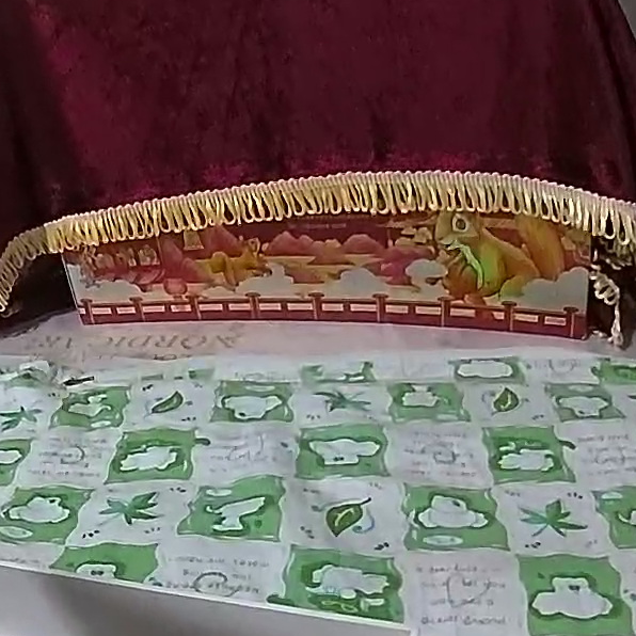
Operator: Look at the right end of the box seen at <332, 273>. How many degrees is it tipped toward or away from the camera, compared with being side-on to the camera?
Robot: 10 degrees toward
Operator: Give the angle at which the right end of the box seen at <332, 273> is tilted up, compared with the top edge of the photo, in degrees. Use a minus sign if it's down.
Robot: 1
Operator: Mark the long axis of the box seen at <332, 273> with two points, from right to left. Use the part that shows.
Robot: <593, 281> and <68, 292>
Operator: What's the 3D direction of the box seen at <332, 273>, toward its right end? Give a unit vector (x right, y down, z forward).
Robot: [0.98, -0.03, -0.17]
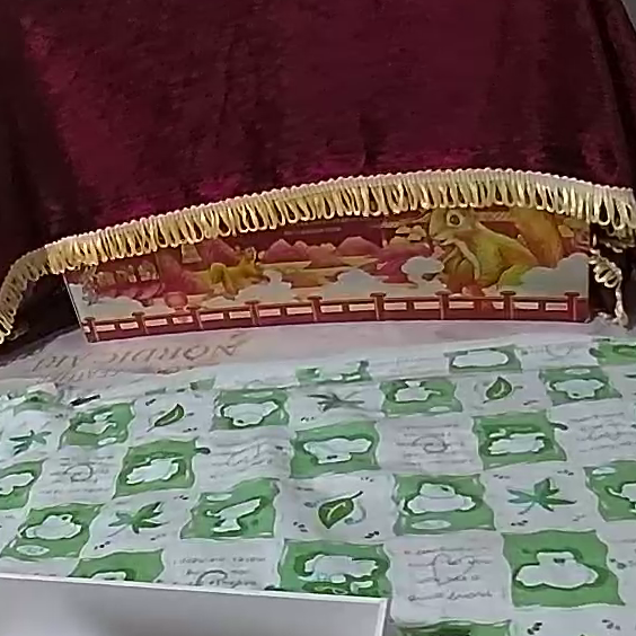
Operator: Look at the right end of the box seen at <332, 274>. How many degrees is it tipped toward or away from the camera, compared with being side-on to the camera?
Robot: 12 degrees toward
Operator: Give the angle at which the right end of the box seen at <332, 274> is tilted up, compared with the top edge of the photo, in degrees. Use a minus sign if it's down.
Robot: 5
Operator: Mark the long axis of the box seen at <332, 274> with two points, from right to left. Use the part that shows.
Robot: <594, 265> and <71, 310>
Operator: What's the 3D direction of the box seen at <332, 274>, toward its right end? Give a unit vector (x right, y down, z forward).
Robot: [0.97, -0.09, -0.21]
